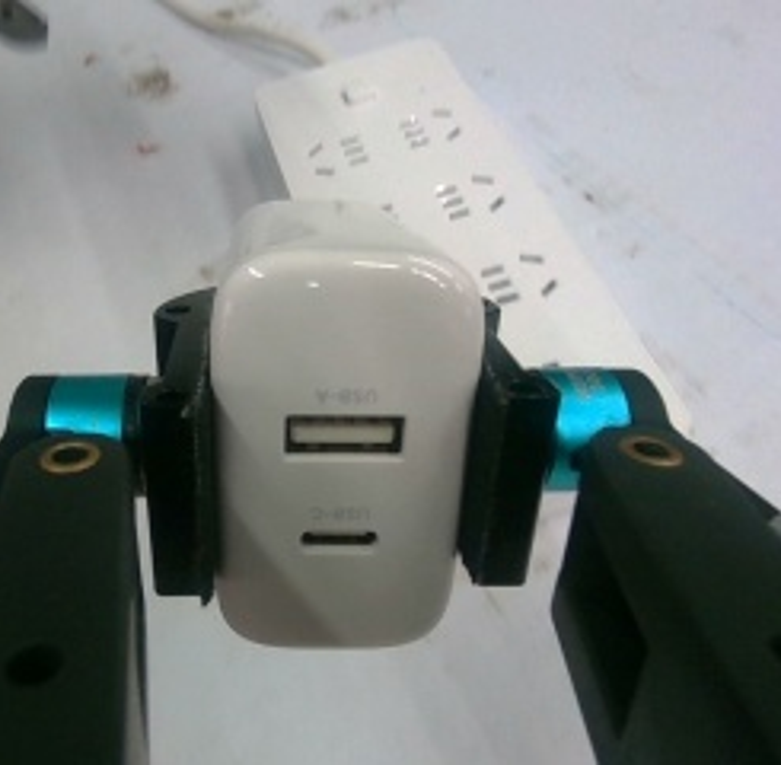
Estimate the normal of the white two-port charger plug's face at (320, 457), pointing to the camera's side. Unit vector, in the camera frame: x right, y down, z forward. x=0.14, y=0.29, z=-0.95
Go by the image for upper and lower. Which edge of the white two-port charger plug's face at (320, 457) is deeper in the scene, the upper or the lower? Lower.
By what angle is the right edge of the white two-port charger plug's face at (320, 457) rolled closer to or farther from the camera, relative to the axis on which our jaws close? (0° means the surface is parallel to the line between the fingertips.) Closer by 2°.
